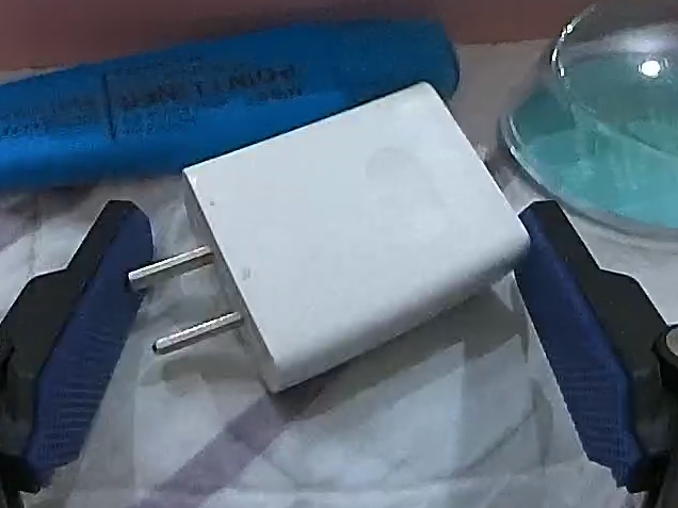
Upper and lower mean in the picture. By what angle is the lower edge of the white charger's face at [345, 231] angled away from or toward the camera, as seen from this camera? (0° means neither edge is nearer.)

20° toward the camera

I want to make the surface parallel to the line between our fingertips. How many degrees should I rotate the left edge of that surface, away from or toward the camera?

turn it 3° away from the camera

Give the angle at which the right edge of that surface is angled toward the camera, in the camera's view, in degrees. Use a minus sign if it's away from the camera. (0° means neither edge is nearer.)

-6

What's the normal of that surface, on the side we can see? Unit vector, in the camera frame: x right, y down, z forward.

x=0.08, y=-0.31, z=-0.95

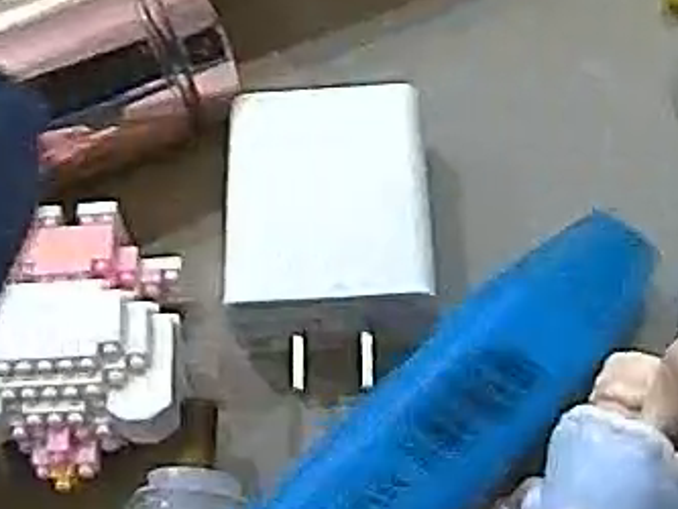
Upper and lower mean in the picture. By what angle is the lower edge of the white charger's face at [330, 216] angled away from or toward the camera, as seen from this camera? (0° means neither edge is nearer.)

31° toward the camera

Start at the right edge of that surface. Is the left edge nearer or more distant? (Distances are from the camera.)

more distant

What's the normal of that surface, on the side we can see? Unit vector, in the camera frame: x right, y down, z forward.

x=-0.12, y=-0.48, z=-0.87

